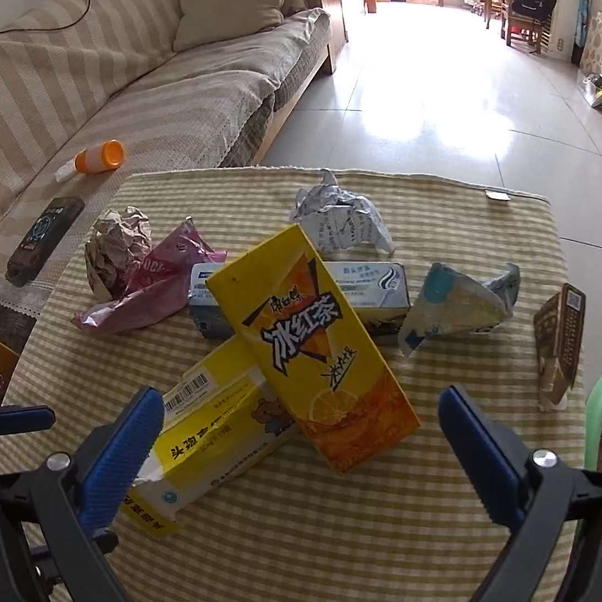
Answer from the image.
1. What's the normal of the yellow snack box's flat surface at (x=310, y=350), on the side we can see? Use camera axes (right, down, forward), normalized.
(0.06, 0.03, -1.00)
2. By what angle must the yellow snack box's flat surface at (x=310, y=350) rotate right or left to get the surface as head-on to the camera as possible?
turn it left by 5 degrees
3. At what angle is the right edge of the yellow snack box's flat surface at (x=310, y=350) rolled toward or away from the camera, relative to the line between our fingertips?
away by 3 degrees
